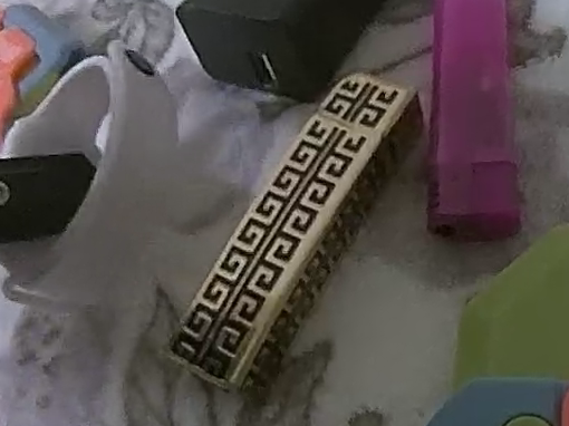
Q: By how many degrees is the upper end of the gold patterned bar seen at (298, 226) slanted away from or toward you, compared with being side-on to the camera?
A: 16 deg away
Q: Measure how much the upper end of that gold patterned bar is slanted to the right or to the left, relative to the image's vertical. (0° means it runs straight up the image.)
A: 32 deg right
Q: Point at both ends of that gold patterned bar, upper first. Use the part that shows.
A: (396, 78) and (209, 380)
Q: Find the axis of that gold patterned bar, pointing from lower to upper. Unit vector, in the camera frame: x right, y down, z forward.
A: x=0.52, y=-0.81, z=0.27
